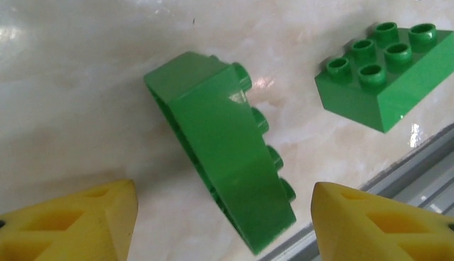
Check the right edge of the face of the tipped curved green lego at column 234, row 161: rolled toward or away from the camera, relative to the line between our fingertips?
away
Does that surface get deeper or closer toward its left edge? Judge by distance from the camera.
closer
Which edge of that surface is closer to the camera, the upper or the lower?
upper
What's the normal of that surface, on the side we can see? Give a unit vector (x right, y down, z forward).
x=0.42, y=0.37, z=-0.83
